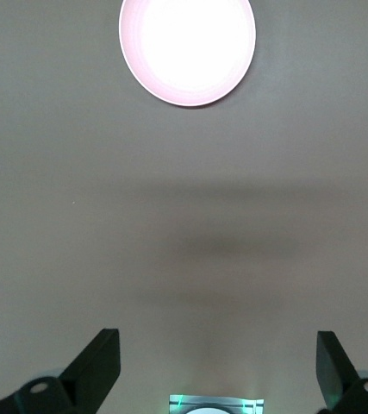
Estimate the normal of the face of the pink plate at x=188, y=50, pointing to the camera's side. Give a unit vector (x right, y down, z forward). (-0.15, 0.28, -0.95)
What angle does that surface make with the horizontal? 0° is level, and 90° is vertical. 1°
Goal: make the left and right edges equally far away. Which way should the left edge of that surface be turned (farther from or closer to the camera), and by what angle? turn it closer to the camera by 8°
